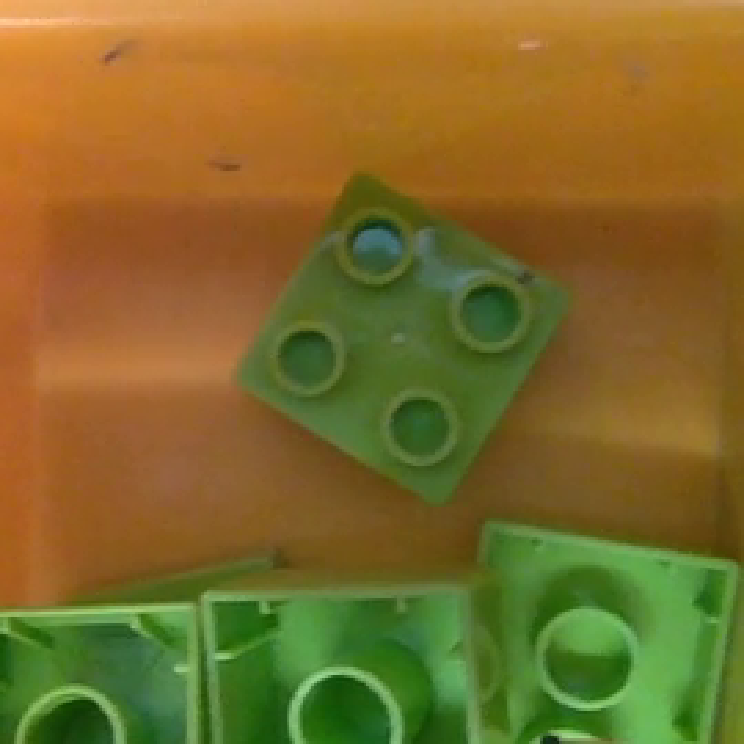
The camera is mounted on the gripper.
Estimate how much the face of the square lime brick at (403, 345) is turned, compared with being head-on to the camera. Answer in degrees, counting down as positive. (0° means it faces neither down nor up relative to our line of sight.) -3
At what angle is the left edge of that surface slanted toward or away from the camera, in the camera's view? 1 deg away.
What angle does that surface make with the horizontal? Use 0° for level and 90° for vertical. 3 deg.
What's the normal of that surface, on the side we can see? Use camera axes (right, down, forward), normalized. x=-0.05, y=-0.04, z=-1.00
